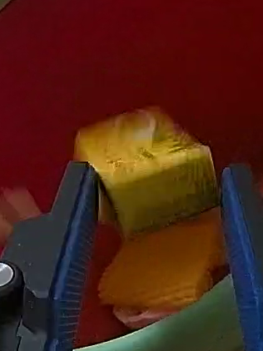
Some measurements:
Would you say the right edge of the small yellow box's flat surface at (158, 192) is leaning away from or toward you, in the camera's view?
away from me
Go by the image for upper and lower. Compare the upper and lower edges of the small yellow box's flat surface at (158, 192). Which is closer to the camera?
the upper edge
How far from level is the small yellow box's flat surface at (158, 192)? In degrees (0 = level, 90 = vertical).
71°
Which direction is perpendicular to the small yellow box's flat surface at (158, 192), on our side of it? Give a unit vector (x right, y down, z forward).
(0.21, 0.39, -0.90)
